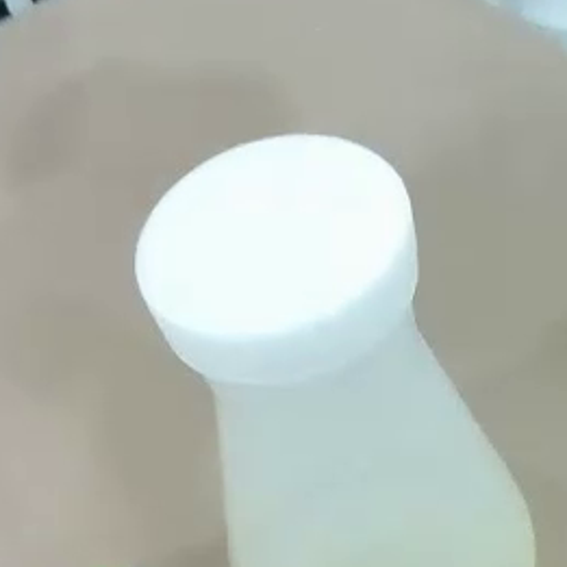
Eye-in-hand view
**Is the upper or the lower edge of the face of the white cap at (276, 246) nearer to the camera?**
the lower edge

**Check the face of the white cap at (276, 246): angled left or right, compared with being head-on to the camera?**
left

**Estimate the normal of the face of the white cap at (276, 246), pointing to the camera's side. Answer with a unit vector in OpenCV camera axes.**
(-0.22, -0.61, -0.76)

